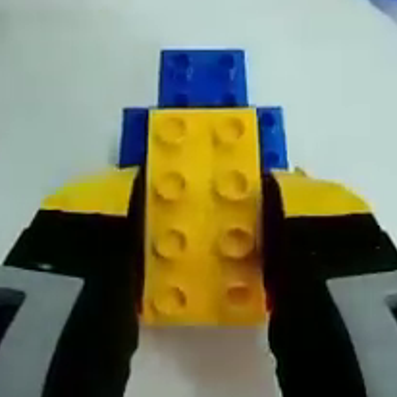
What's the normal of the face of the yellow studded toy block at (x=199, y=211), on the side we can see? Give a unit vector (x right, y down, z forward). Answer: x=0.00, y=-0.06, z=-1.00
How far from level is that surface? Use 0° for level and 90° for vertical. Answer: 27°
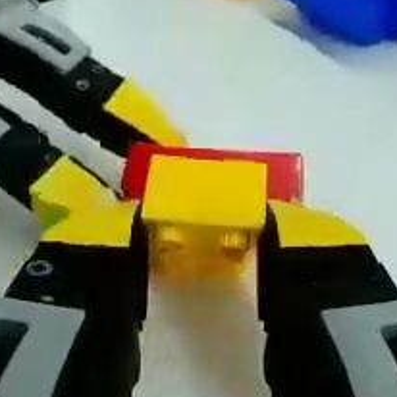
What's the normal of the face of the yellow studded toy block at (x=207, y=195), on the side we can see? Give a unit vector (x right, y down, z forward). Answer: x=0.02, y=-0.43, z=-0.90
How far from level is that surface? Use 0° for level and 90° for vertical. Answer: 17°
